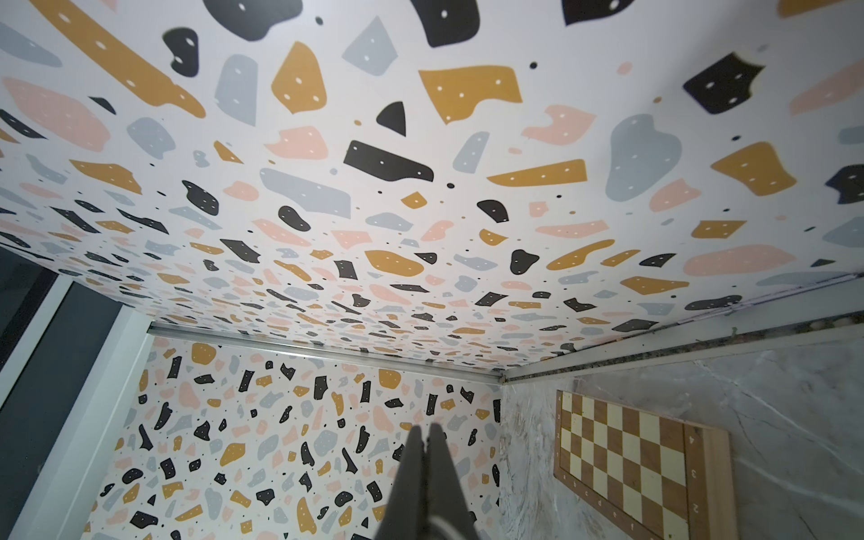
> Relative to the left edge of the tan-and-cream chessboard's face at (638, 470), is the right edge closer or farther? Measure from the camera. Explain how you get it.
Normal (right, down, forward): [-0.98, -0.16, -0.10]
Result: Closer.
